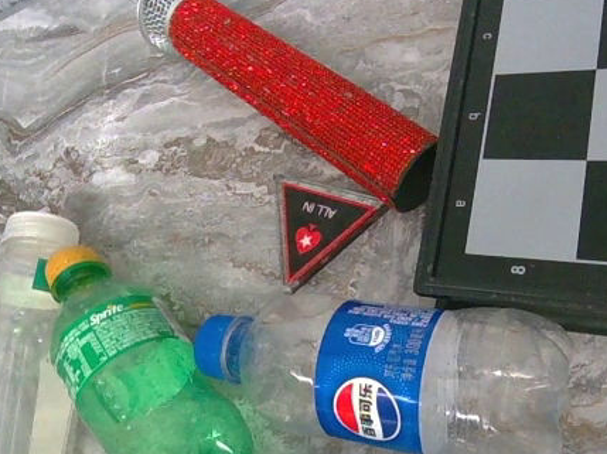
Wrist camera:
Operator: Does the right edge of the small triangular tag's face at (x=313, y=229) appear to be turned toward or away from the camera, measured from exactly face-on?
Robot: toward the camera
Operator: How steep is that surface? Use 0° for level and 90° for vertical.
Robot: 0°
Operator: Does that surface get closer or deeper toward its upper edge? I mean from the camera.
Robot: deeper
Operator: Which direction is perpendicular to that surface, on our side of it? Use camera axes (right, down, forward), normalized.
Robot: x=-0.44, y=-0.35, z=-0.83
